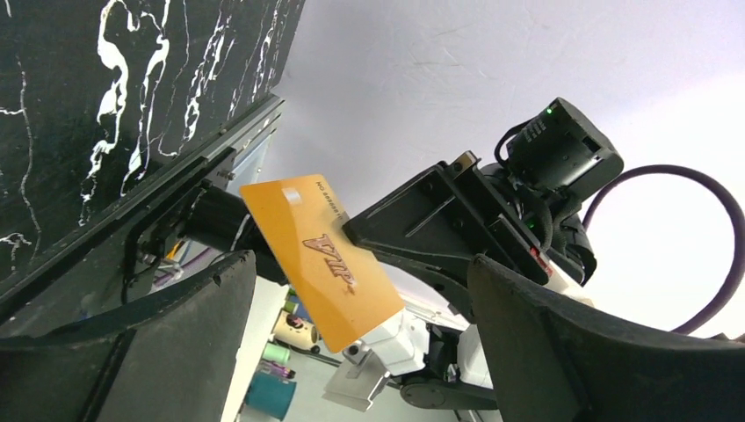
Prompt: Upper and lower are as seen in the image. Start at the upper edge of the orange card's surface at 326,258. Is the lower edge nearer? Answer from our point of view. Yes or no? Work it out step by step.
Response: Normal (right, down, forward): (0.57, -0.56, -0.60)
Result: yes

